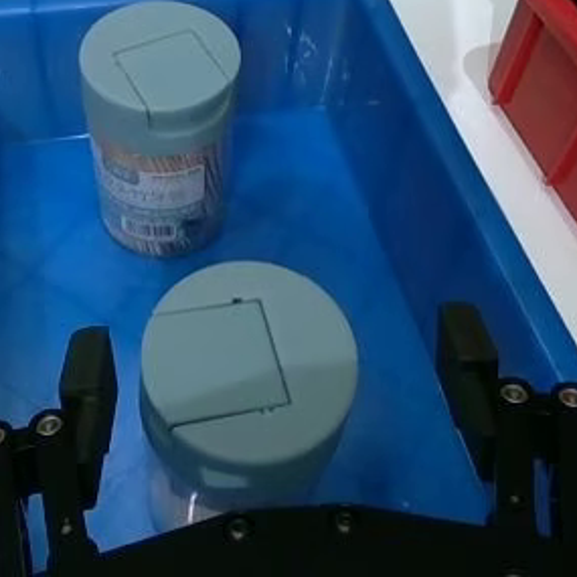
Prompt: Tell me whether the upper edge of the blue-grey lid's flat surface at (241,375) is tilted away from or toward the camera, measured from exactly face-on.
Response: Away.

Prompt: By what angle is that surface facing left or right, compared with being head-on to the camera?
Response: 4° right.

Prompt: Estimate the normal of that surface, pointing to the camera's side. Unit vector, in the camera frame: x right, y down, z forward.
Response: x=0.10, y=-0.51, z=-0.86

